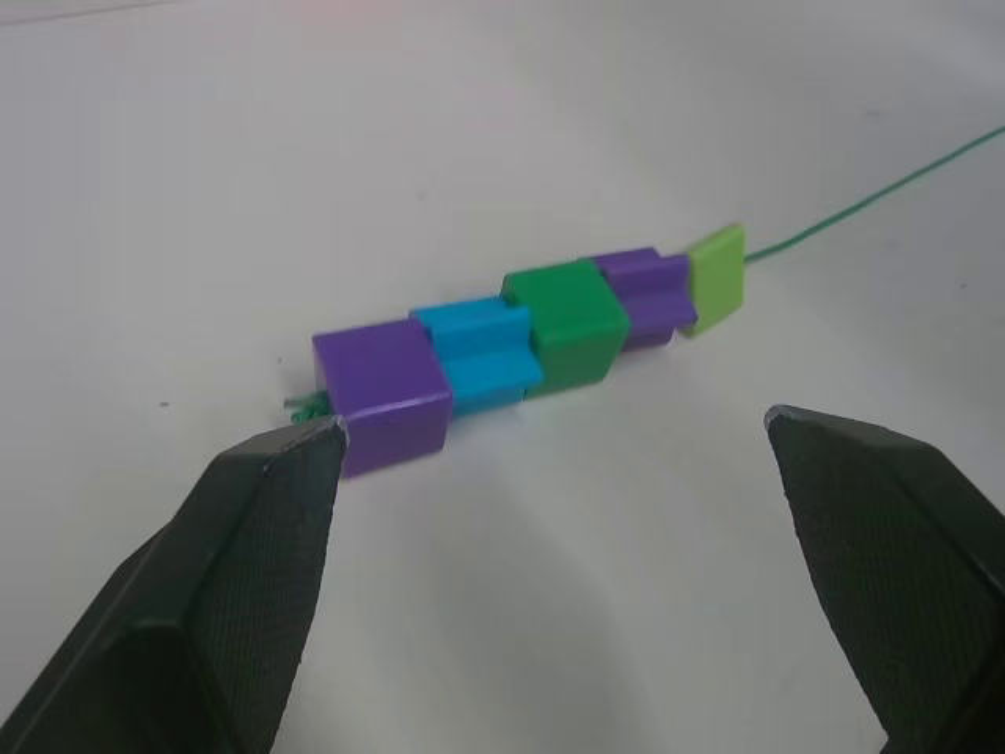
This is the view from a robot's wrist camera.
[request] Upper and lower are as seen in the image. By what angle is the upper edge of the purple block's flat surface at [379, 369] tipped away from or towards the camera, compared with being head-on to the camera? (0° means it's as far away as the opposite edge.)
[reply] 38° away from the camera
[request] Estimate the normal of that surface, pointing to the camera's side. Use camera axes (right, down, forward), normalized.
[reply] (0.17, -0.60, -0.78)
